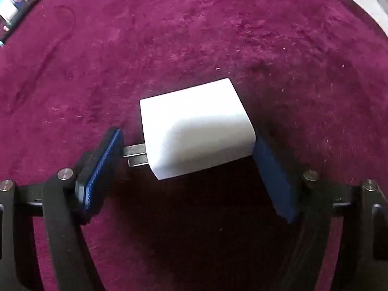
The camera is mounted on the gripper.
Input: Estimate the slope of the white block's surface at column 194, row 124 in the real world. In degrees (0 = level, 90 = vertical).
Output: 2°
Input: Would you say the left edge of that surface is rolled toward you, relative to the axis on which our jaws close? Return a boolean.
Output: false
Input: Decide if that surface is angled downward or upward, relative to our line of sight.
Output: upward
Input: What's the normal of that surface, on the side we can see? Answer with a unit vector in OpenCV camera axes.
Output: x=-0.16, y=-0.34, z=-0.93
